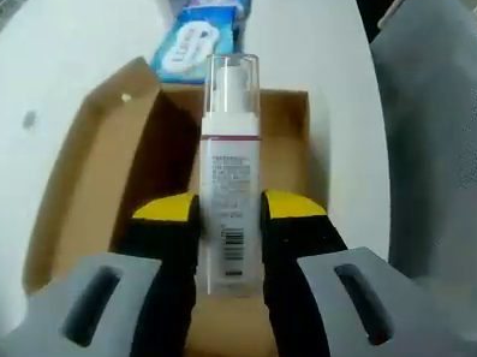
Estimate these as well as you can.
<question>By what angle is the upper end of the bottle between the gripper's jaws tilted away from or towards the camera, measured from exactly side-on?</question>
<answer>0°</answer>
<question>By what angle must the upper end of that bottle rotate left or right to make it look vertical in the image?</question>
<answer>turn it right by 1°</answer>
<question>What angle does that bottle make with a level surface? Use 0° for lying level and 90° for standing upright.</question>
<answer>17°</answer>
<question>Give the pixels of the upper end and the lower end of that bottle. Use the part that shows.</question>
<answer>column 227, row 54 and column 232, row 295</answer>
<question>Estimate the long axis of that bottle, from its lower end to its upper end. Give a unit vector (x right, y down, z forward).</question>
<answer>[-0.03, -1.00, -0.01]</answer>
